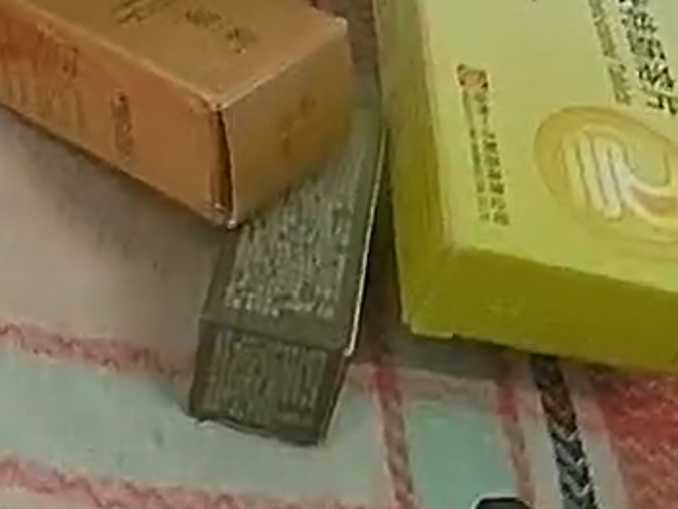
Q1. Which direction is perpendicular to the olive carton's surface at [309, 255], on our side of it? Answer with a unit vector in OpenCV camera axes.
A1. (0.24, -0.68, -0.69)

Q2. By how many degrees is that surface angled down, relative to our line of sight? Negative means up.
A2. -44

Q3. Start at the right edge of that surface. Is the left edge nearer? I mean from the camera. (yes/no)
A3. Yes

